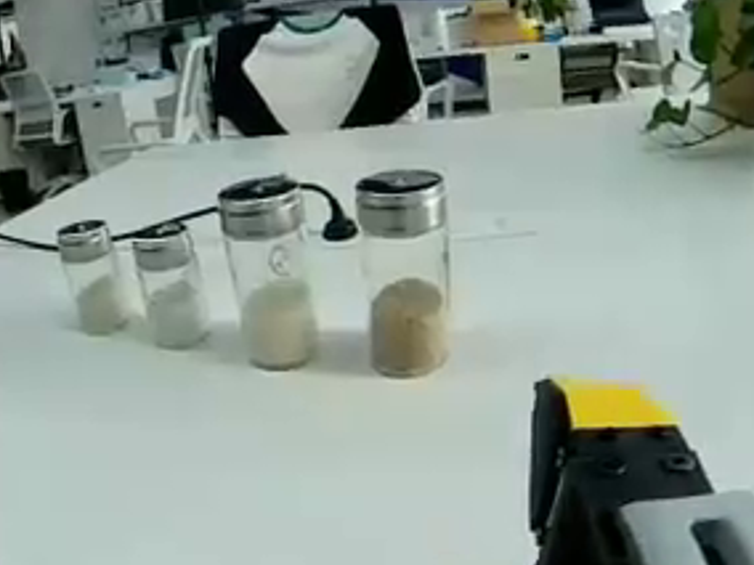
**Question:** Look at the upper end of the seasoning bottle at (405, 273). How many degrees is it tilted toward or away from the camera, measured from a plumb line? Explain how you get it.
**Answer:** Ends: upper (398, 170); lower (408, 377)
Axis, lower to upper (right, down, forward): [-0.07, -0.90, -0.43]
Up: [-0.09, -0.89, -0.45]
Result: away by 1 degree

